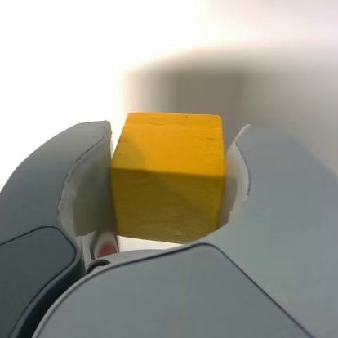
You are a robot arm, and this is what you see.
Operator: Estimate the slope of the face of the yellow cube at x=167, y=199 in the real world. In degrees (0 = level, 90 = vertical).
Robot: 1 deg
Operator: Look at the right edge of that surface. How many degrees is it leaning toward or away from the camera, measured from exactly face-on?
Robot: toward by 7 deg
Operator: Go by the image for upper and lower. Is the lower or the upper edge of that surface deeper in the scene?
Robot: lower
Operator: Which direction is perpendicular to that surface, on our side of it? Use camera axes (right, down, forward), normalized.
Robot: [-0.09, 0.61, -0.79]
